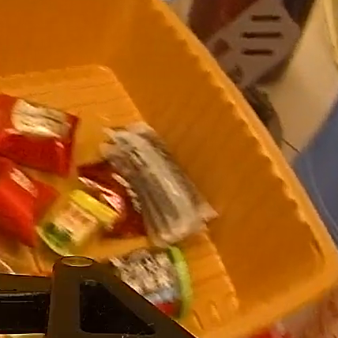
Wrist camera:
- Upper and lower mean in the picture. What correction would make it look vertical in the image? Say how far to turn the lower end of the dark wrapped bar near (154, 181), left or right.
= turn it left by 31 degrees
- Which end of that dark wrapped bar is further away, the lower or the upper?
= the upper end
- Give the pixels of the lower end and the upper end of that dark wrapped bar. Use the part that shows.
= (187, 240) and (118, 123)
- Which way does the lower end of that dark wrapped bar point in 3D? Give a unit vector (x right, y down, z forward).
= (0.55, 0.76, -0.36)
